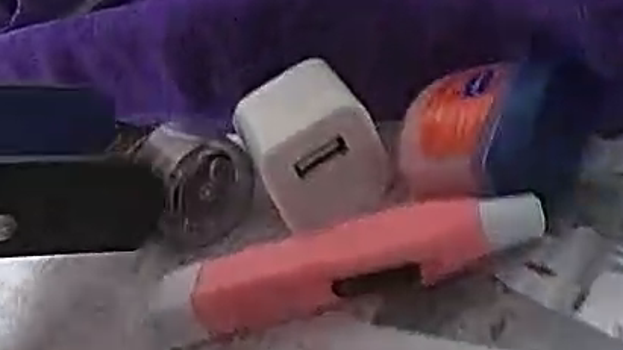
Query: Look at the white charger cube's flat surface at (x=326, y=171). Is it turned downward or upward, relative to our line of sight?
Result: Down.
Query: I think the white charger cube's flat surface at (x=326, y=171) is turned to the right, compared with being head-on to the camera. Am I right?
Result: Yes.
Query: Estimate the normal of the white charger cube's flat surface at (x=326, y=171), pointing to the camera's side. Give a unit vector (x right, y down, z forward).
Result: [0.21, 0.37, -0.91]
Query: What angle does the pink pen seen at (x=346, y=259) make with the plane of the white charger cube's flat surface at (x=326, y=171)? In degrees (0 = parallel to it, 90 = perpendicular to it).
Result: 24 degrees.
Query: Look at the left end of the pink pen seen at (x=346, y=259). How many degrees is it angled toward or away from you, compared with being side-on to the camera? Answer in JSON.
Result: {"direction": "away", "degrees": 20}
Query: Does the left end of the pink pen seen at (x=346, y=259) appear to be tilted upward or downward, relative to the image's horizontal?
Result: Down.
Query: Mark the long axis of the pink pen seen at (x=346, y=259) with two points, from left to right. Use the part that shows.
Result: (x=155, y=320) and (x=542, y=205)
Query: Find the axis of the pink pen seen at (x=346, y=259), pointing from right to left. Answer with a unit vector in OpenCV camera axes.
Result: [-0.90, 0.26, 0.34]
